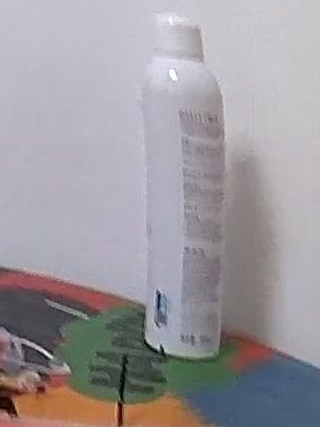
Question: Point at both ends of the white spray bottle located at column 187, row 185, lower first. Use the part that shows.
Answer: column 182, row 356 and column 174, row 15

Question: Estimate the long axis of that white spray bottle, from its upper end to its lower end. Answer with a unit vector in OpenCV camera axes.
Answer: [-0.06, 0.99, 0.15]

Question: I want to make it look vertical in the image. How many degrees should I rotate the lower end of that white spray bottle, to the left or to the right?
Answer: turn it left by 1 degree

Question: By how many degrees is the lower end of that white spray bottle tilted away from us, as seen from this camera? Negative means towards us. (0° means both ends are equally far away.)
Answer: 7

